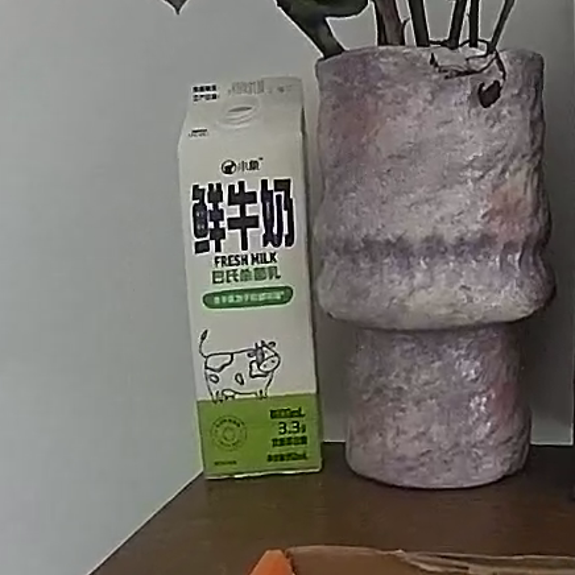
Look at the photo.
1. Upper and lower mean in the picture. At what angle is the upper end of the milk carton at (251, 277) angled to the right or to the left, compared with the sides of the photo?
To the left by 3 deg.
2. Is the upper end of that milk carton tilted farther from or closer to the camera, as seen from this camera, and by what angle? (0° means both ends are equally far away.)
Closer to the camera by 6 deg.
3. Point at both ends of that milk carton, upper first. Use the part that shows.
(245, 79) and (263, 476)
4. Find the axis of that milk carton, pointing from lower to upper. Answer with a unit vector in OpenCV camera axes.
x=-0.05, y=-0.99, z=-0.11
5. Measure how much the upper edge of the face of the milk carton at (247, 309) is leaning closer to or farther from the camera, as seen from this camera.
Closer to the camera by 8 deg.
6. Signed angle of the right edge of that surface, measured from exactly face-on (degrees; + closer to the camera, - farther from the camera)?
7
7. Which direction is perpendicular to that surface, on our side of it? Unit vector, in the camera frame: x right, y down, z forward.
x=-0.08, y=0.12, z=-0.99
